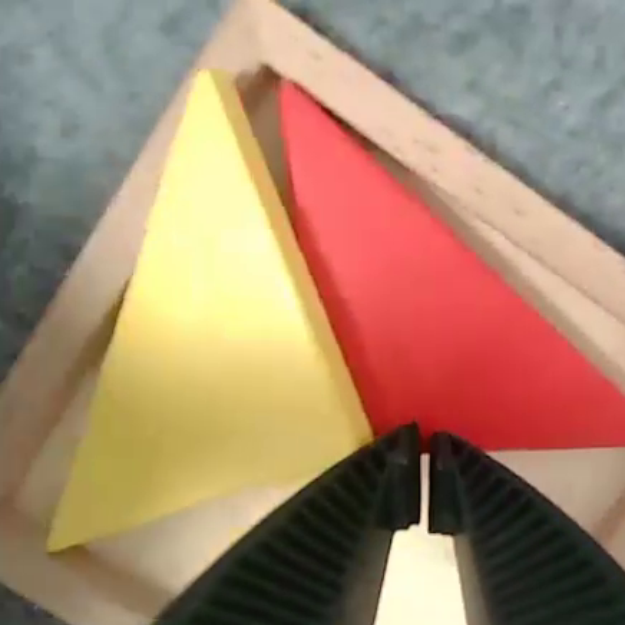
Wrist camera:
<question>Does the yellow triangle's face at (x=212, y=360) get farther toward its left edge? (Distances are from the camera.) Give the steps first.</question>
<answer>Normal (right, down, forward): (-0.24, 0.15, -0.96)
Result: Yep.</answer>
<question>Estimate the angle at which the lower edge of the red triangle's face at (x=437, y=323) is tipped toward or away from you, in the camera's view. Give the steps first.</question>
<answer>Normal (right, down, forward): (-0.26, 0.16, -0.95)
Result: Away by 10°.</answer>
